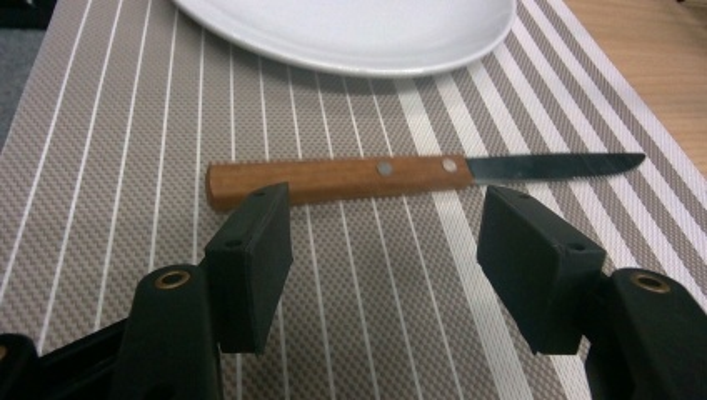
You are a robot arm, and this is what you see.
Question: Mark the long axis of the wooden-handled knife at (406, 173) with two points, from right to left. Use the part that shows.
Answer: (644, 163) and (205, 182)

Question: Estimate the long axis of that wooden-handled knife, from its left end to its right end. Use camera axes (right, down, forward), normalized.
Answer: [0.95, -0.06, 0.29]

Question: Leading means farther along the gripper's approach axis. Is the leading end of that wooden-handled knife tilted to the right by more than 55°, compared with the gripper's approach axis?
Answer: Yep

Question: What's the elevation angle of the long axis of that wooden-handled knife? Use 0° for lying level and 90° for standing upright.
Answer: 3°

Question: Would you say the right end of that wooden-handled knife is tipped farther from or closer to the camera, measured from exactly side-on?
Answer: Farther from the camera

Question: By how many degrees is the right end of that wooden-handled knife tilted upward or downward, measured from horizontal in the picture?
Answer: Upward by 2°

